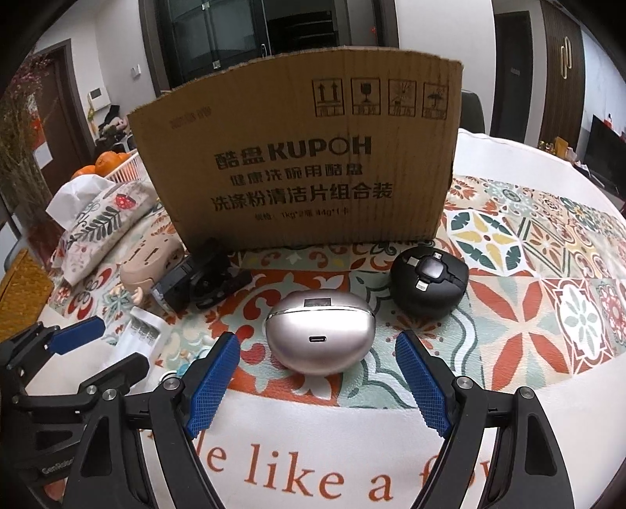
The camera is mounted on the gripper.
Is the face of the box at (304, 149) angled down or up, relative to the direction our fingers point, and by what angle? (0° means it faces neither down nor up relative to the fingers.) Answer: 35° down
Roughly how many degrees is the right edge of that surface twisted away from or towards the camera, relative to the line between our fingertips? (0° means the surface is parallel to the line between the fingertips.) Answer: 2° towards
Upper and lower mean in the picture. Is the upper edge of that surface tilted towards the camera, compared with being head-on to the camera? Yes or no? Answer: yes
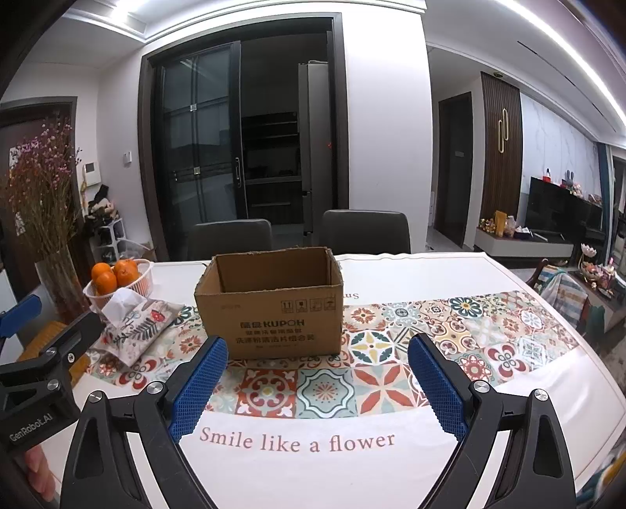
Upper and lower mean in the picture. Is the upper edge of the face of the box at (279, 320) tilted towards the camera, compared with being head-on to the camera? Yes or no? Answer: yes
